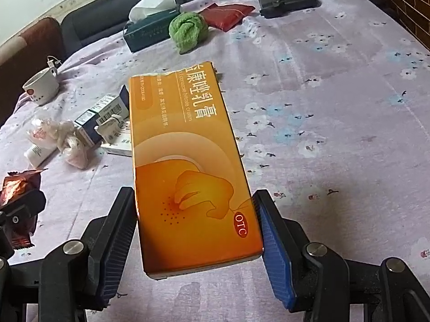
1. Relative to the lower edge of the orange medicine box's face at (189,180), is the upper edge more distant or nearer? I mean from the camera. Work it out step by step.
Normal (right, down, forward): (0.00, -0.42, -0.91)
Result: more distant
